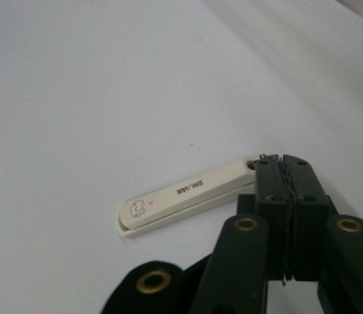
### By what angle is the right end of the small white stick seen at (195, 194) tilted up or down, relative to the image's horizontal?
21 deg up

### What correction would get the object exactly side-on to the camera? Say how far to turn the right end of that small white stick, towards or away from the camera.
Turn it 10 deg away from the camera

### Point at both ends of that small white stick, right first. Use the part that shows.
(265, 167) and (117, 224)

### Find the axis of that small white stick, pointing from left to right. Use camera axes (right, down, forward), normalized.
[0.92, -0.36, -0.15]

